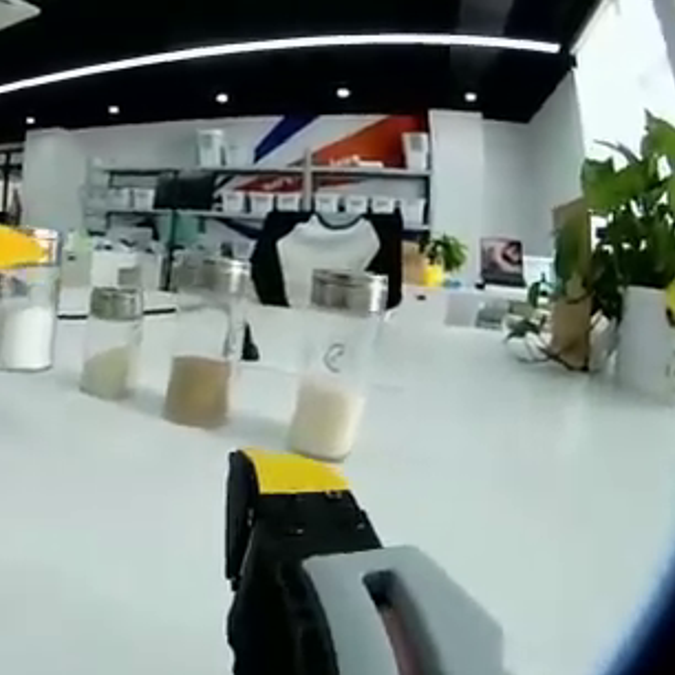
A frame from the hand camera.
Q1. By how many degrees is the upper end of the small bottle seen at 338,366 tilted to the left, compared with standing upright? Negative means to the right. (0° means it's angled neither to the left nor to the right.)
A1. 1

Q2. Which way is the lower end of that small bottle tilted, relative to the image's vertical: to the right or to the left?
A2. Left

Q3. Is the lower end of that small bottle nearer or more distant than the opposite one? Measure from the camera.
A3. More distant

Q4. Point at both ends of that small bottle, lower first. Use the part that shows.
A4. 318,459 and 350,272

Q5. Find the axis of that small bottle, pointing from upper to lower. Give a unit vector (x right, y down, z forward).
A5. x=-0.12, y=0.98, z=0.16

